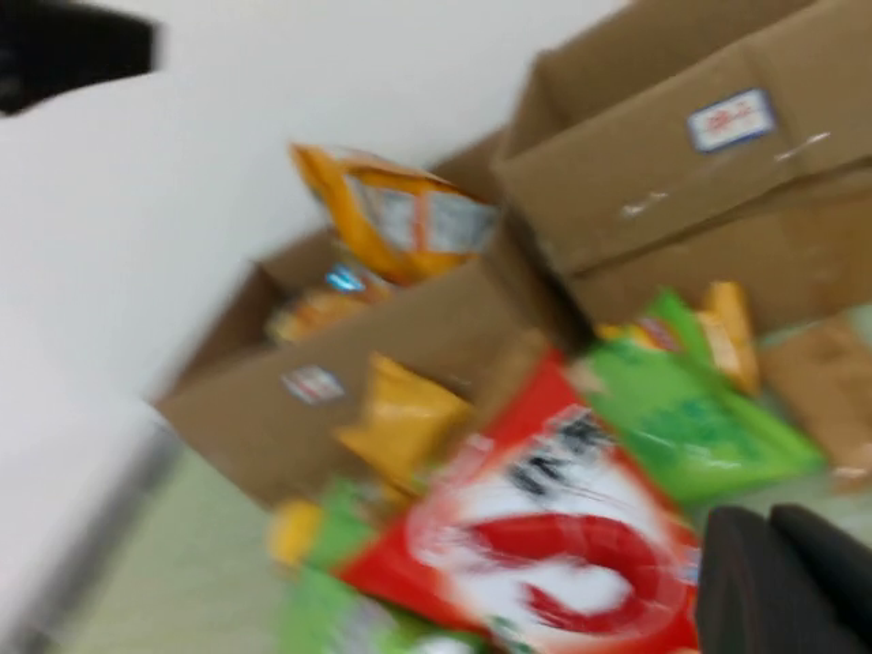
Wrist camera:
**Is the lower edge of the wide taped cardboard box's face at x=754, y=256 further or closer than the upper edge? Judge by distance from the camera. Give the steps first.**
Normal (right, down, forward): [-0.13, 0.68, -0.72]
Result: Further.

